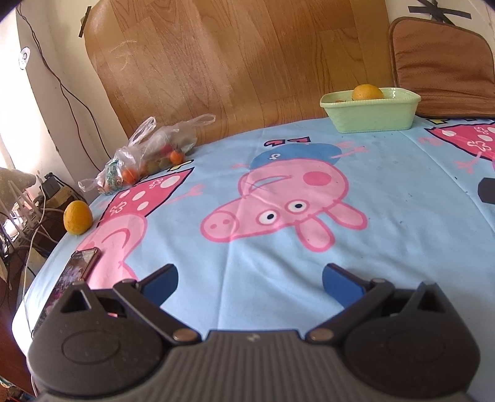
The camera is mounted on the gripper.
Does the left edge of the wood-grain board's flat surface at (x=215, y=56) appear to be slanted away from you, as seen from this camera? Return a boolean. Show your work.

Normal (right, down, forward): (-0.16, 0.63, -0.76)
Result: True

